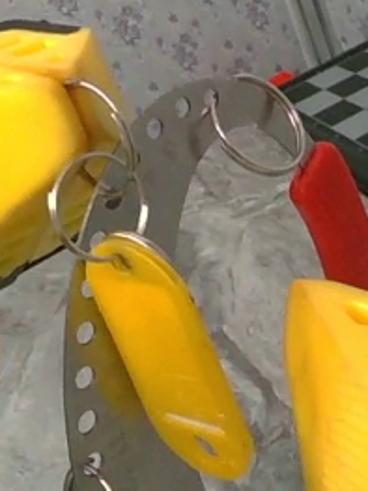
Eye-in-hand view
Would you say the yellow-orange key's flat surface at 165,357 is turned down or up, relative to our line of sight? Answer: Down.
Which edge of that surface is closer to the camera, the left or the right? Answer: The right edge.
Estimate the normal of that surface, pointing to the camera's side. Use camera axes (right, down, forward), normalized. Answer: x=-0.53, y=0.35, z=-0.77
